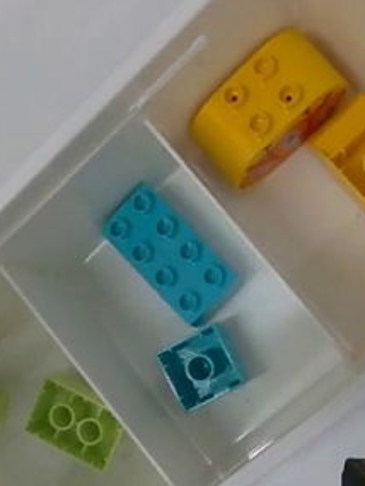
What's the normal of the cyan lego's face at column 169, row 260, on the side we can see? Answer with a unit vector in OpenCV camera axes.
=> (-0.22, -0.09, -0.97)
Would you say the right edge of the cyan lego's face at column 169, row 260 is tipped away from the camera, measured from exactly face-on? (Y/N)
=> N
